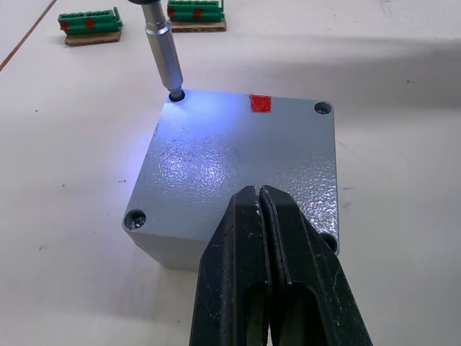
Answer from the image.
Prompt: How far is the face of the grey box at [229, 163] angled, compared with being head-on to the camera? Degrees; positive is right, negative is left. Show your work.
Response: Normal (right, down, forward): x=0.02, y=-0.51, z=-0.86
Result: 1

